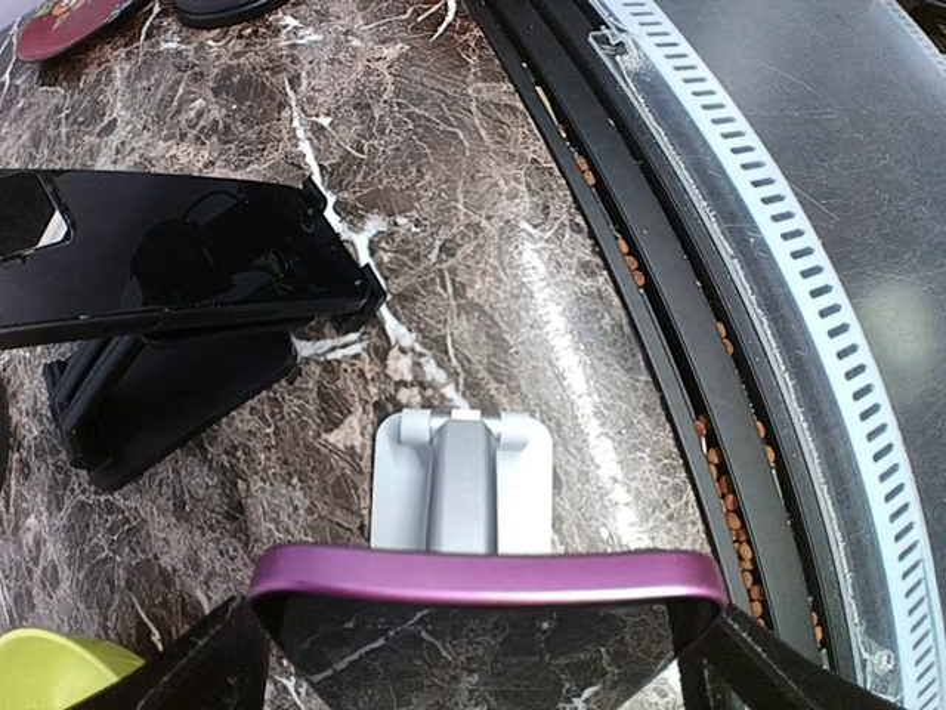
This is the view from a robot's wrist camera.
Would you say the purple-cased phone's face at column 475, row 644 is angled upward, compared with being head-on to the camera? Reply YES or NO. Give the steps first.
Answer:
Normal (right, down, forward): (0.00, 0.59, -0.81)
Result: NO
